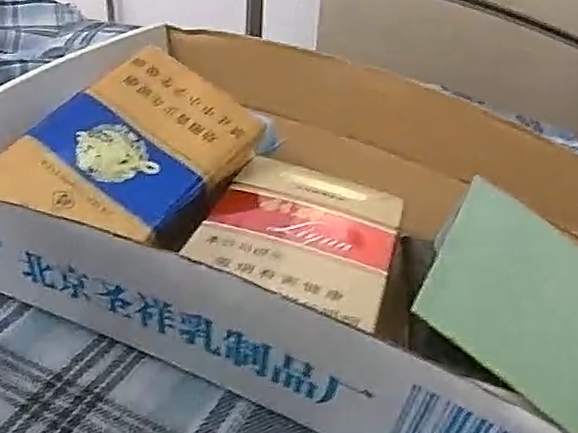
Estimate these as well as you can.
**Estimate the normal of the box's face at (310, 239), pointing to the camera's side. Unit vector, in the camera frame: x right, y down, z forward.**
(0.14, -0.84, -0.52)

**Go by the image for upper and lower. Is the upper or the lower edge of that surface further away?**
the upper edge

